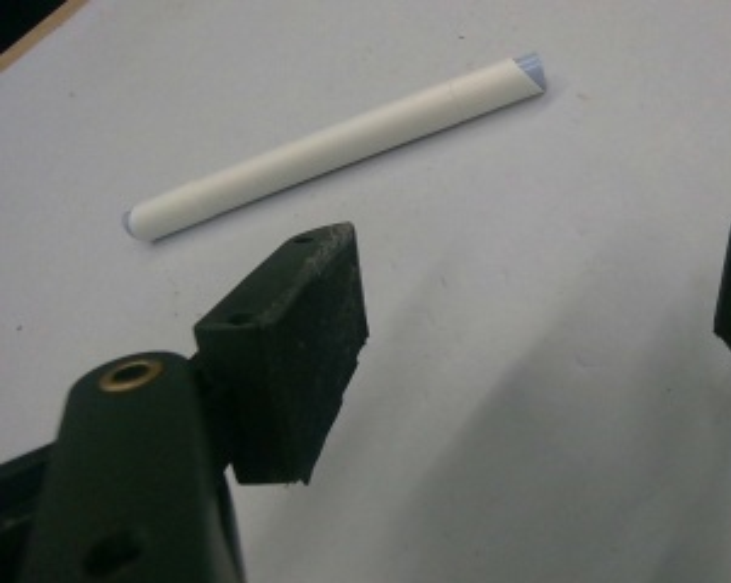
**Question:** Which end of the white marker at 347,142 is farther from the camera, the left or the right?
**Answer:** The left end

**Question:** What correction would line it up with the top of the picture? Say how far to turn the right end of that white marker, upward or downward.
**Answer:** Turn it 21 degrees downward

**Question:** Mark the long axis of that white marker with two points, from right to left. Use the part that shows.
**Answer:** 542,68 and 126,228

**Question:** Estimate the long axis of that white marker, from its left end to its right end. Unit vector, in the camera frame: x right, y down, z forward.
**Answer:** [0.87, -0.31, -0.38]

